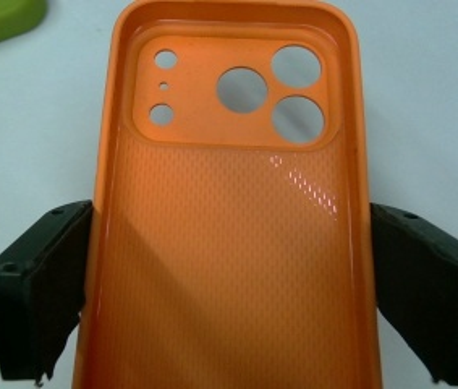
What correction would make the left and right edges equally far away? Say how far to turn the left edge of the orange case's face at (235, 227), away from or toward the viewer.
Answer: turn it 7° away from the viewer
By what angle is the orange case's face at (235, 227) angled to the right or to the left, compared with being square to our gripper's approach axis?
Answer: 1° left
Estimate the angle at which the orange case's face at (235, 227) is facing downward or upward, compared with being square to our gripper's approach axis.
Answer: 32° up
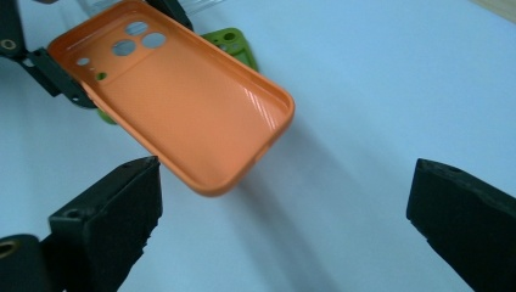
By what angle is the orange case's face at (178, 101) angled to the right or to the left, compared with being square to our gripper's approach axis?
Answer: 3° left
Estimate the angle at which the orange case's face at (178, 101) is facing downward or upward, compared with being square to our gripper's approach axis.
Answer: 43° up
